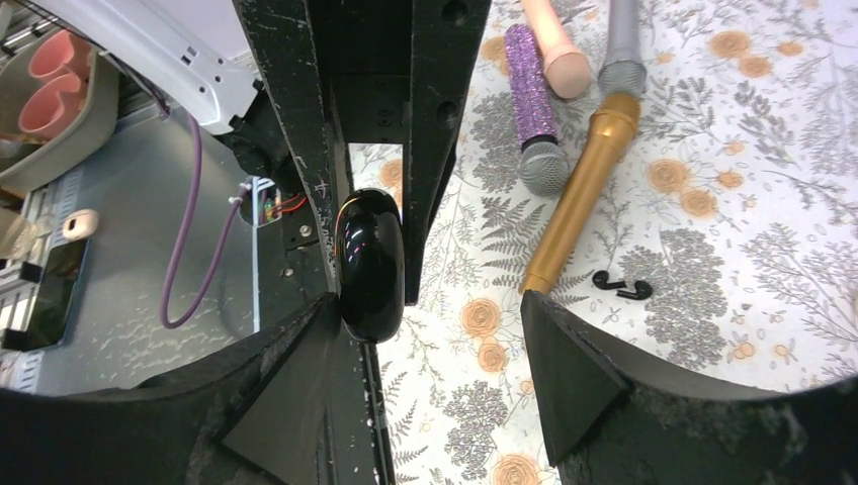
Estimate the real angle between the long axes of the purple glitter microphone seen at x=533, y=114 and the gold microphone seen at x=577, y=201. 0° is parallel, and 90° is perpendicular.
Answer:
35°
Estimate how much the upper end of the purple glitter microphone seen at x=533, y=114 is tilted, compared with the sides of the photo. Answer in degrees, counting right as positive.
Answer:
-12
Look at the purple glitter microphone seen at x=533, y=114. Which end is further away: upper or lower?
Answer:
the upper end
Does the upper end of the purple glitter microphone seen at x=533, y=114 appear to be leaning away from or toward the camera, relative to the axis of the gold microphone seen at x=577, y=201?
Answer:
away from the camera
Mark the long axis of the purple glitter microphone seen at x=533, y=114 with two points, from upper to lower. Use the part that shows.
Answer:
x=514, y=25 and x=549, y=196
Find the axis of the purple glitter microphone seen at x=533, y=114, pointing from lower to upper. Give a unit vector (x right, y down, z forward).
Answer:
x=-0.03, y=-0.87, z=0.48
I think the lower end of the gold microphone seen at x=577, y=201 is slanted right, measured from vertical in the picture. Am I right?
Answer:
no
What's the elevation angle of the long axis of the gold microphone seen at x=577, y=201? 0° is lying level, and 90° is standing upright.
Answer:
4°
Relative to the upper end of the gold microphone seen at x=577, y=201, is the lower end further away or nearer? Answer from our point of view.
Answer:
nearer
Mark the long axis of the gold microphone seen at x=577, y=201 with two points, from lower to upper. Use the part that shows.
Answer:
x=530, y=297 and x=628, y=94
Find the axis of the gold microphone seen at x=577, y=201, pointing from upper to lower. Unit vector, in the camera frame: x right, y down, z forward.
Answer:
x=-0.47, y=0.87, z=-0.17
